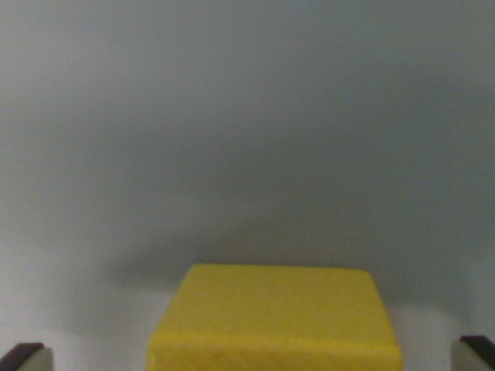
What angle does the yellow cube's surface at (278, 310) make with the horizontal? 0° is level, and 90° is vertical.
90 deg
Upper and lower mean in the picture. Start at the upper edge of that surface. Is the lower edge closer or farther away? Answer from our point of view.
Closer
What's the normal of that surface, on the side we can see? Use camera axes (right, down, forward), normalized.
(0.03, -0.98, -0.17)
